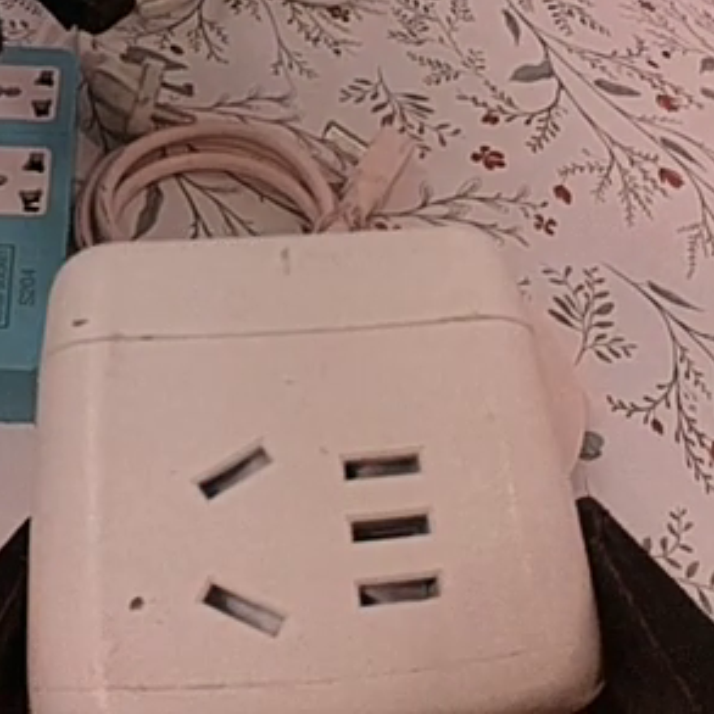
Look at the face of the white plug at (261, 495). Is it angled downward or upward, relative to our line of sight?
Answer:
up
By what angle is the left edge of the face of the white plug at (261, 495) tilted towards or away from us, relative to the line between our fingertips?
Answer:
4° towards
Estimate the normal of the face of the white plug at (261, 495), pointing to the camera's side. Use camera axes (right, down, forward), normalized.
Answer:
[0.10, -0.46, -0.88]
